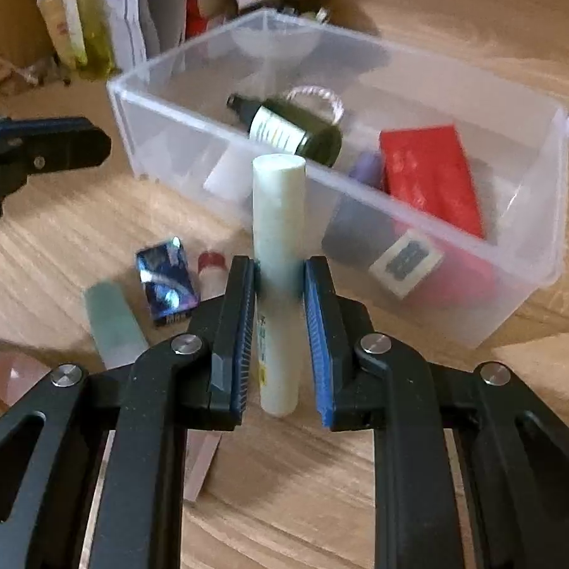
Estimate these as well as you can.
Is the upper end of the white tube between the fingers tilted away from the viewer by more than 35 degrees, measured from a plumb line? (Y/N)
N
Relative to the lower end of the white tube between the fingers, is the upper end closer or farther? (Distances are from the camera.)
closer
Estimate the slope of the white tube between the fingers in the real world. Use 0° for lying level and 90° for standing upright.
67 degrees
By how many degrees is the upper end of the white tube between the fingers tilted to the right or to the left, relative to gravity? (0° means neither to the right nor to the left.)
0 degrees
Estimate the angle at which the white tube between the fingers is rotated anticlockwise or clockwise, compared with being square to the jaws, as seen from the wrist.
1 degree anticlockwise
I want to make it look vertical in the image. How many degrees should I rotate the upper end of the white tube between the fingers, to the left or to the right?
turn it 1 degree right
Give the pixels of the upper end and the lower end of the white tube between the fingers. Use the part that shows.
x=279, y=153 and x=281, y=416
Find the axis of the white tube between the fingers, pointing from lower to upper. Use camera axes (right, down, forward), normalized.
[0.00, -0.83, -0.56]
